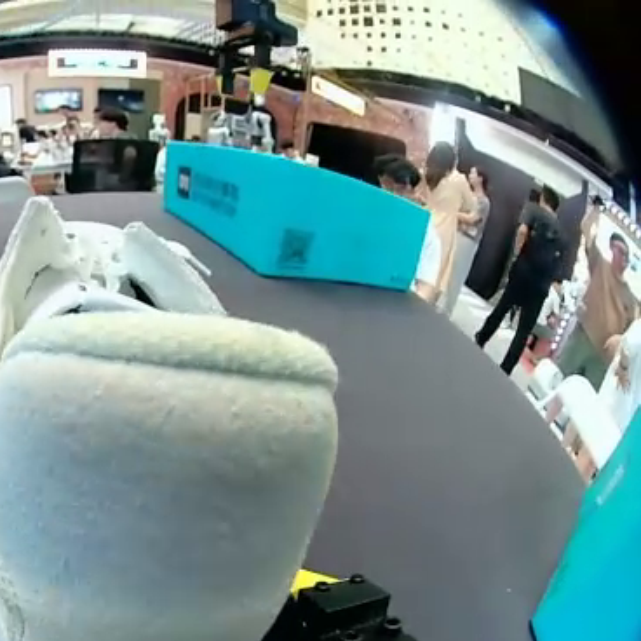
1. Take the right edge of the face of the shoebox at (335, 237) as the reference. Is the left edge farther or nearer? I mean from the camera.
nearer
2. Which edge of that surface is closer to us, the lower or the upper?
upper
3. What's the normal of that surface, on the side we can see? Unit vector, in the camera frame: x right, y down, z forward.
x=0.59, y=0.49, z=-0.64
